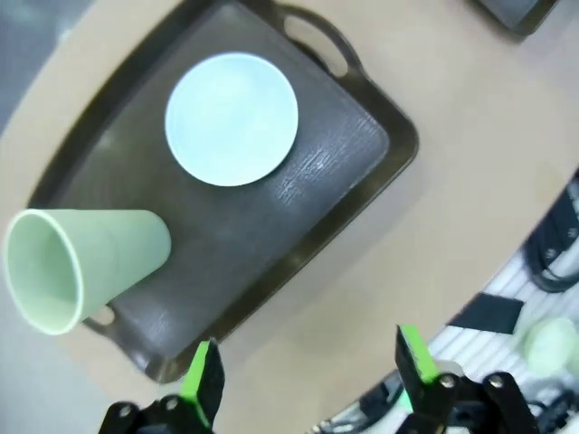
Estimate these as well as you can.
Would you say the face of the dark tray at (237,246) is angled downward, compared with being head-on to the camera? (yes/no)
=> yes
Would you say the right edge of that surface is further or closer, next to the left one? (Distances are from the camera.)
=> closer
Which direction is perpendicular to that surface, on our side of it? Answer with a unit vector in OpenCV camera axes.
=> (-0.08, 0.09, -0.99)
